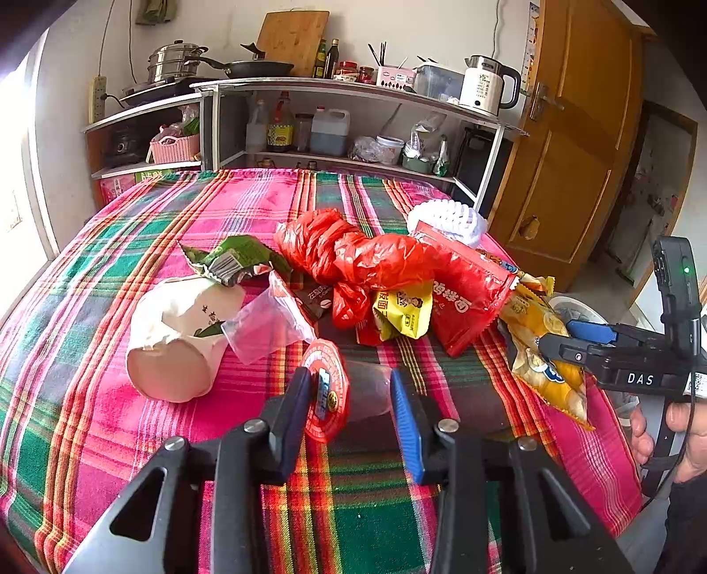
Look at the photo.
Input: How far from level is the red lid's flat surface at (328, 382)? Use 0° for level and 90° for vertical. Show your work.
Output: Normal (right, down, forward): (-0.72, -0.26, -0.64)
Up: (0.16, -0.77, -0.62)
Result: 61°
